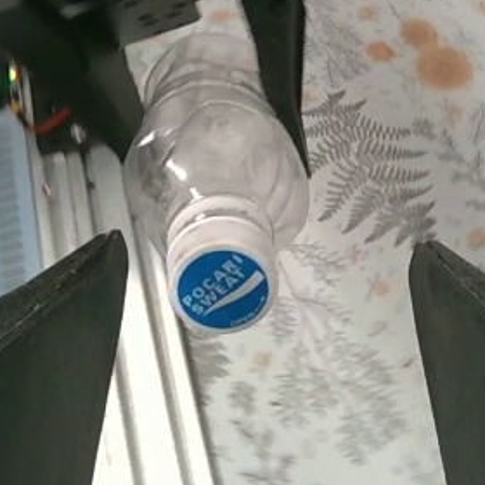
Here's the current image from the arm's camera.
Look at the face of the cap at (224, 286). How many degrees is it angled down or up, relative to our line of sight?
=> down by 31 degrees
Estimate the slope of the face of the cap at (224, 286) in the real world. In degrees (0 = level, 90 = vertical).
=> 52 degrees
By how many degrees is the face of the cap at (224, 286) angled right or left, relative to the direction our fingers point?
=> right by 9 degrees
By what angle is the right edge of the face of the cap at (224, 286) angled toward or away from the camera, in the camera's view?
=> away by 4 degrees
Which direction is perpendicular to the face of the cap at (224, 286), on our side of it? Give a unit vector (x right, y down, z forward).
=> (0.09, 0.46, -0.89)
